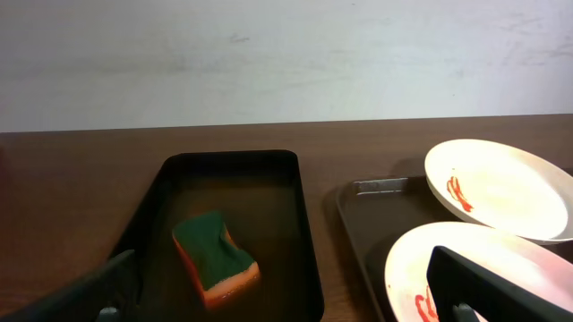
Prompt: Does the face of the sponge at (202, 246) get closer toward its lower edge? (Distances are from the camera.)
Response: Yes

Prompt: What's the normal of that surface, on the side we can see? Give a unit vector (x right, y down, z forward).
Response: [0.02, -0.84, -0.55]

